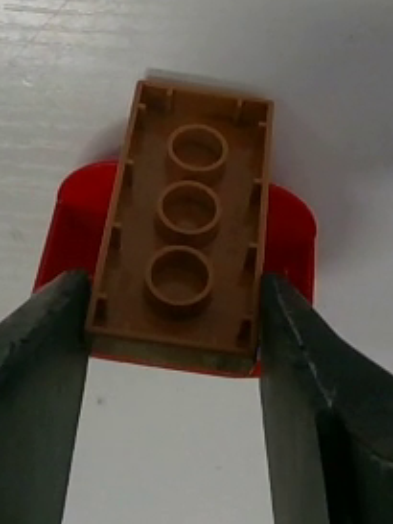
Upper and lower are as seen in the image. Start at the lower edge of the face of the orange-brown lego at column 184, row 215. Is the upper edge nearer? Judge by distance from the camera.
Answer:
No
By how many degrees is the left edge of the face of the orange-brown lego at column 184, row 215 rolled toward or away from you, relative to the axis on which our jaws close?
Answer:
6° toward
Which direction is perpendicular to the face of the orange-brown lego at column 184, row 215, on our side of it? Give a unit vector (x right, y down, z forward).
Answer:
x=0.08, y=-0.46, z=-0.88
